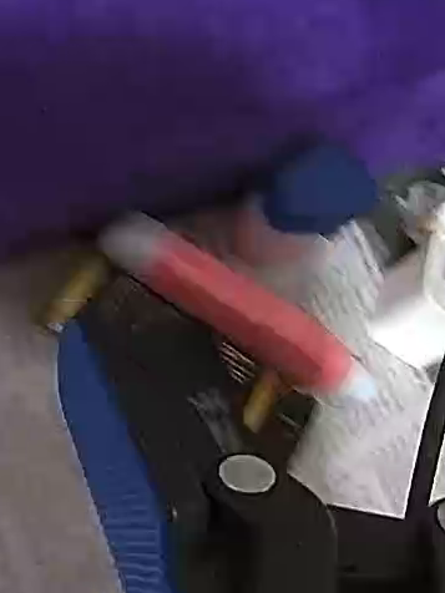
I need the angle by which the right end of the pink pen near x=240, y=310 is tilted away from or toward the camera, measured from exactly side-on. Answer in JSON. {"direction": "away", "degrees": 19}
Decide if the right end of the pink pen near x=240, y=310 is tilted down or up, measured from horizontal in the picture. Down.
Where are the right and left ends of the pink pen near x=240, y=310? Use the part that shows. x=368, y=399 and x=110, y=221
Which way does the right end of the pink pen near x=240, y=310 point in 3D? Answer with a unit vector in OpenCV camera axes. x=0.79, y=0.54, z=0.29
